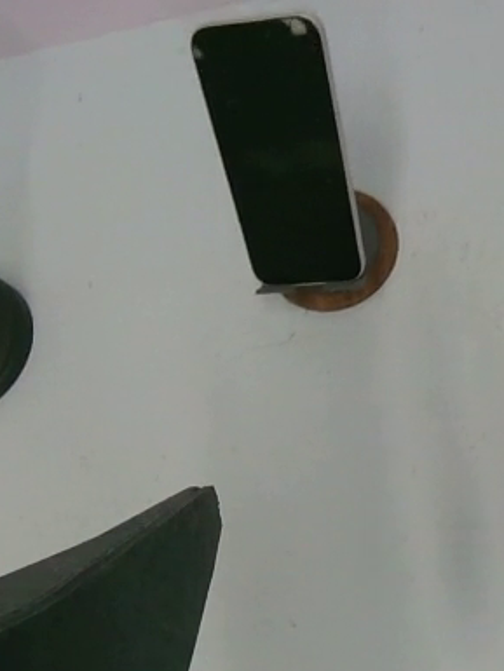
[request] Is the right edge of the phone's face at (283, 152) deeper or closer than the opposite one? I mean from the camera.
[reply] closer
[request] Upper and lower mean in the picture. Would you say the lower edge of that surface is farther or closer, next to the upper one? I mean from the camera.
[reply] farther
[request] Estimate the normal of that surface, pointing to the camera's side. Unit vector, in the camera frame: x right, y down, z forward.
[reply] (-0.28, 0.56, -0.78)
